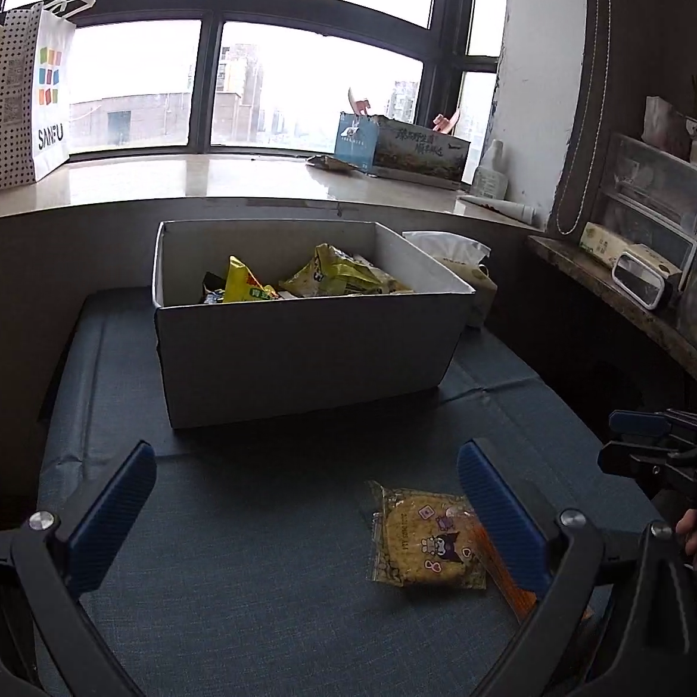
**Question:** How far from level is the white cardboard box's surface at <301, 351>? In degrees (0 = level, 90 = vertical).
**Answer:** 90°

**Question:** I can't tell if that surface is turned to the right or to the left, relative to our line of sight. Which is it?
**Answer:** right

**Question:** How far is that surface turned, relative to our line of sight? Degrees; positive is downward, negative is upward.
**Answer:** 38

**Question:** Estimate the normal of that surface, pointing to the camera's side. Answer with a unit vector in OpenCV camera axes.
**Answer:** (0.41, 0.58, -0.70)

